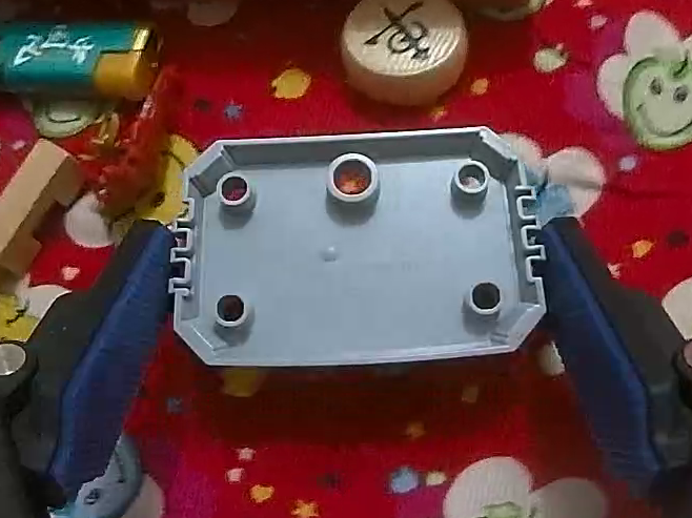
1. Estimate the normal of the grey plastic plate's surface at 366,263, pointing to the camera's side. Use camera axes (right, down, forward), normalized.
[-0.05, -0.29, -0.95]
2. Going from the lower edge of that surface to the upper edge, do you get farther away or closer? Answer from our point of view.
Farther away
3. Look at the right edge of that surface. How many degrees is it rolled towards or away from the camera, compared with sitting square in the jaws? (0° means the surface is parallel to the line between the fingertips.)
Towards by 2°
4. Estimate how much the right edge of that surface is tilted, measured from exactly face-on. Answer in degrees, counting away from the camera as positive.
-1
